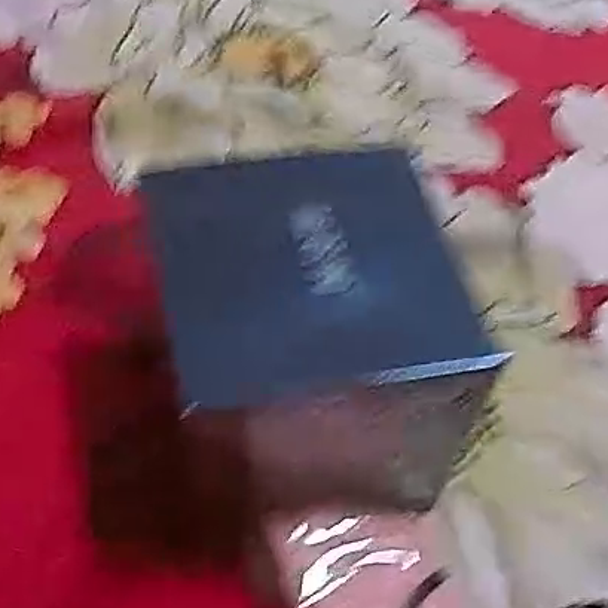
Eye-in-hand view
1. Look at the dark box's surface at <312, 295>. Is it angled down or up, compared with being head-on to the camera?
Up
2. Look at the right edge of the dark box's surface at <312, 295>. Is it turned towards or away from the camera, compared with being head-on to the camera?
Away
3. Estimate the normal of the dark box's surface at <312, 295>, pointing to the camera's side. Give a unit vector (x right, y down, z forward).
(0.12, -0.60, -0.79)
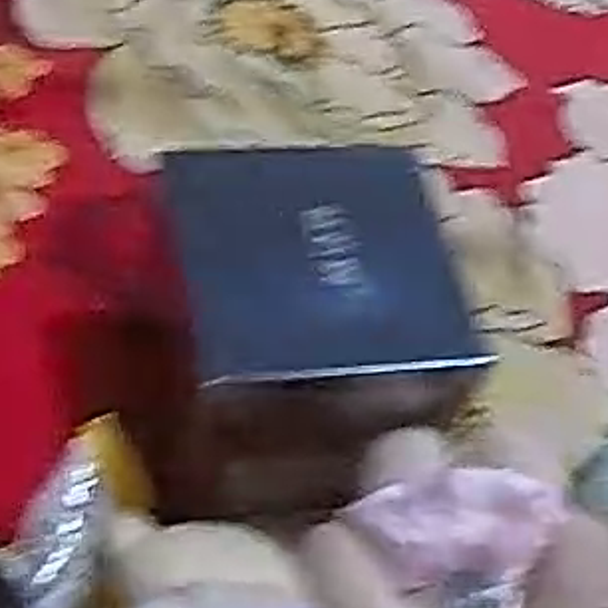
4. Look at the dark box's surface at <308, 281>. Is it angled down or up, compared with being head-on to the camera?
Up
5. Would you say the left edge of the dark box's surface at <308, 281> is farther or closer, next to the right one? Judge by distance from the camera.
Closer
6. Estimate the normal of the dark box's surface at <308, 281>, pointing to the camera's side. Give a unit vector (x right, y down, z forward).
(0.21, -0.58, -0.79)
